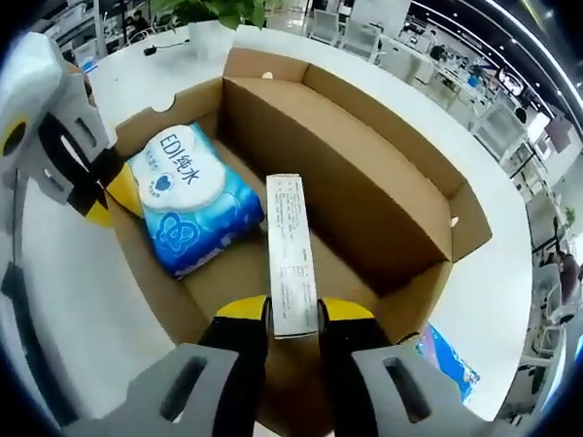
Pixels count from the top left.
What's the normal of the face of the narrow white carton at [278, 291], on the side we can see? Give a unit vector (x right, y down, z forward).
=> [0.11, -0.43, -0.90]
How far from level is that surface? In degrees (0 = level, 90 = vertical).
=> 4 degrees.
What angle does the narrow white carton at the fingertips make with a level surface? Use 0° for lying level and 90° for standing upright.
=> 4 degrees.
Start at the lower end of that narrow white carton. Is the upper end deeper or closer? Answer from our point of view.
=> Deeper.
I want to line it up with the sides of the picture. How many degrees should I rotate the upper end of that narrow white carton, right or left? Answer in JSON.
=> {"turn": "right", "degrees": 4}
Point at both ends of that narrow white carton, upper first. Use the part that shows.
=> [284, 174] and [297, 337]
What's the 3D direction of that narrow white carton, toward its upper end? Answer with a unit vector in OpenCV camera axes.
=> [-0.08, -0.91, 0.41]
